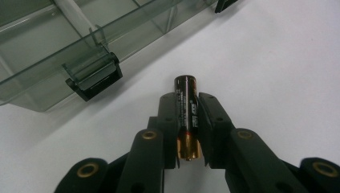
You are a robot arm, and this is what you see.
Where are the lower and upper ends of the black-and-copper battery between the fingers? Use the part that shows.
(189, 160) and (185, 75)
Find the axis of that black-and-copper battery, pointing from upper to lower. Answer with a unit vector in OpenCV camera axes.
(0.02, 0.98, -0.21)
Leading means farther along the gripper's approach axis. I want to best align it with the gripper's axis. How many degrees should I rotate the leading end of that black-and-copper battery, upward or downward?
turn it down by 61 deg
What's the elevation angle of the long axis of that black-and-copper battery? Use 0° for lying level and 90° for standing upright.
4 deg
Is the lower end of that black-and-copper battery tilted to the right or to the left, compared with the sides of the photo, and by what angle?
right by 2 deg
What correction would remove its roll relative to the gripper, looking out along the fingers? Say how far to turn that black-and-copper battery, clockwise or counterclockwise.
turn it CW by 1 deg
